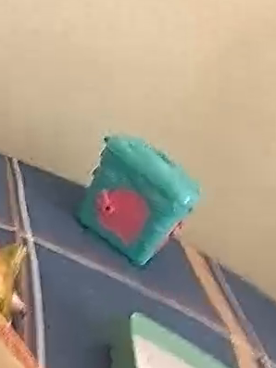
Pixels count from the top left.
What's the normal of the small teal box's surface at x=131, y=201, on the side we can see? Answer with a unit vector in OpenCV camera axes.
x=-0.07, y=-0.24, z=-0.97
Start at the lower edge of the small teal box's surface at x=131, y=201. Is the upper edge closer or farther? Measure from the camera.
farther
